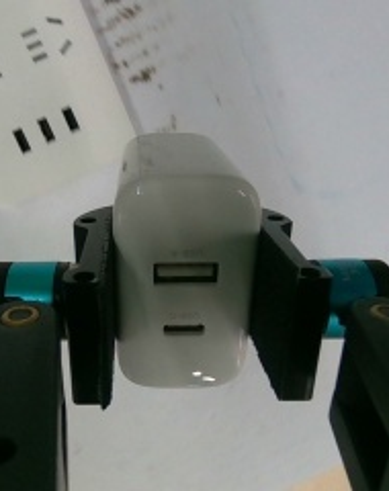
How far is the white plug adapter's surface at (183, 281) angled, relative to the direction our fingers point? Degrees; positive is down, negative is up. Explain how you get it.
Normal (right, down, forward): [0.12, 0.34, -0.93]
Fingers: [-0.13, -0.31, 0.94]
Result: 2
